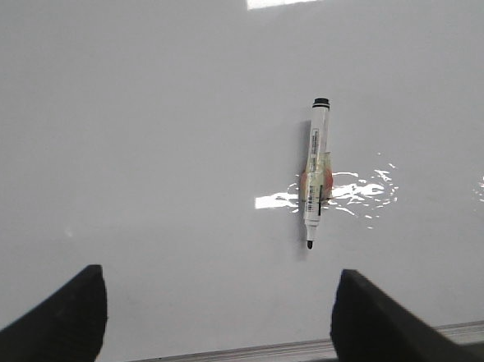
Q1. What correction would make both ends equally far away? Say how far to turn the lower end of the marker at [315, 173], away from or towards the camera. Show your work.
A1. Ends: lower [310, 248]; upper [321, 98]
Axis, upper to lower (right, down, forward): [-0.09, 0.99, -0.07]
Result: turn it away from the camera by 6 degrees

